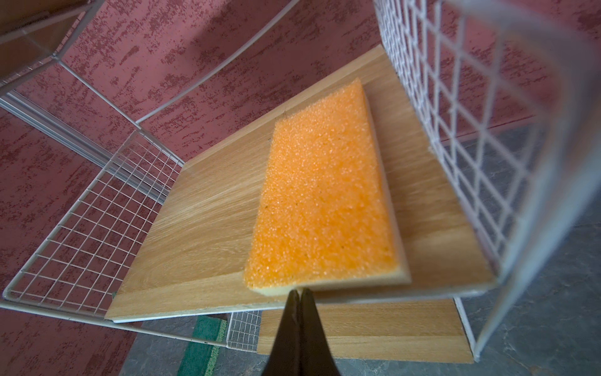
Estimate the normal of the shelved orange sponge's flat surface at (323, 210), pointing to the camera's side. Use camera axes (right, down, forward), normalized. [-0.51, -0.52, -0.69]
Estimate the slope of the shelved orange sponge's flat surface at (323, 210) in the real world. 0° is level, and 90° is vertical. 3°
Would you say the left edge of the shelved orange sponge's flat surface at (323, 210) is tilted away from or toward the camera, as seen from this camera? Away
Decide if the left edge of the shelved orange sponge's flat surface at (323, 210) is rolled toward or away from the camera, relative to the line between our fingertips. Away
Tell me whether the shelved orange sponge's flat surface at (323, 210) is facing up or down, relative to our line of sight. Up
